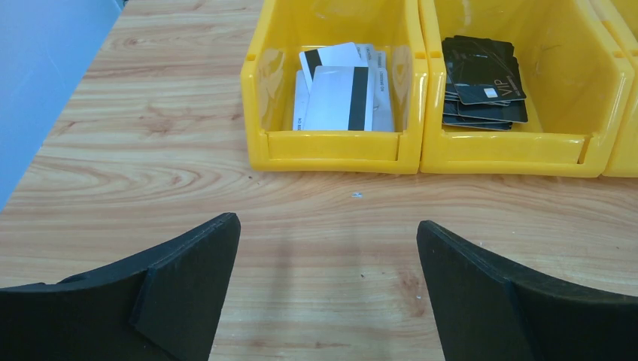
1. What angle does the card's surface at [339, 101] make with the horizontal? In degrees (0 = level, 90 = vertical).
2 degrees.
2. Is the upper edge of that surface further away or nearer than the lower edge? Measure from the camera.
Further away.
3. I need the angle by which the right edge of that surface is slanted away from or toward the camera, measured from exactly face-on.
4 degrees toward the camera.
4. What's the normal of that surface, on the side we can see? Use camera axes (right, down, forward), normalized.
x=-0.10, y=-0.51, z=-0.85
